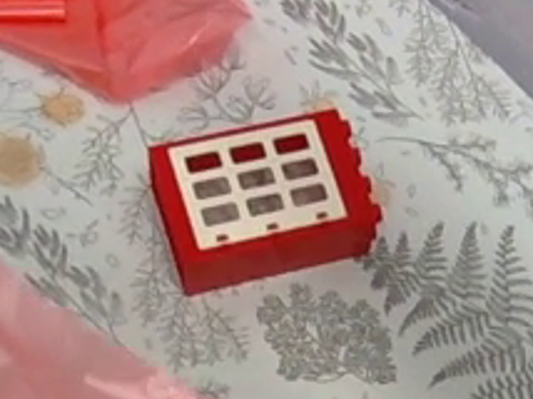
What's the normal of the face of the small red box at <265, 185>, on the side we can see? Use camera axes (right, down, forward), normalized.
x=0.06, y=-0.54, z=-0.84

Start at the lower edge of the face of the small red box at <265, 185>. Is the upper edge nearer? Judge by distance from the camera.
Nope.

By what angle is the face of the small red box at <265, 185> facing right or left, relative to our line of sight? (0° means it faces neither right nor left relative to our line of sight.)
Right by 4°.

